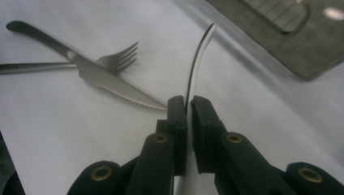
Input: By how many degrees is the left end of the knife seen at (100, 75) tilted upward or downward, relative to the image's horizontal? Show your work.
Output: Ends: left (12, 18); right (162, 115)
Result: Upward by 33°
